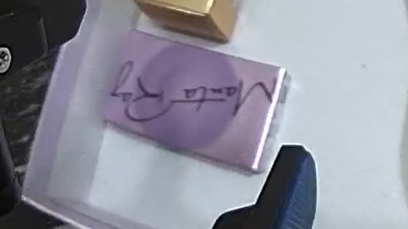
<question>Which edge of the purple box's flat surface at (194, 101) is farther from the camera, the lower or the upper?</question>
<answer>Upper.</answer>
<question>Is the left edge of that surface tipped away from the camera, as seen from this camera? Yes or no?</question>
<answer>Yes.</answer>
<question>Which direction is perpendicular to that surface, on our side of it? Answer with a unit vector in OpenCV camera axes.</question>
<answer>x=-0.35, y=-0.19, z=-0.92</answer>
